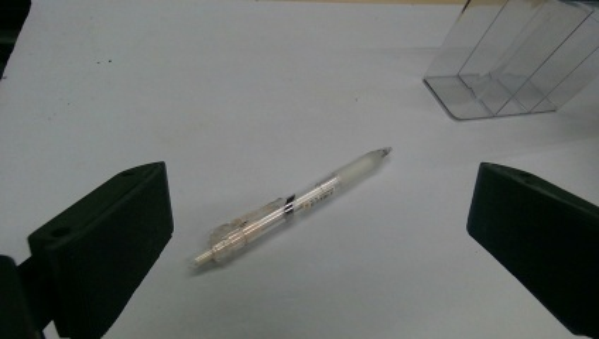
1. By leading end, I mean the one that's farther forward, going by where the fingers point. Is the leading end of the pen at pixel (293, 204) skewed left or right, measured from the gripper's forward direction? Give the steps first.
Ends: right (392, 151); left (190, 259)
Axis, left to right (right, down, forward): x=0.79, y=-0.37, z=0.48
Fingers: x=0.00, y=-0.30, z=0.95
Result: Right
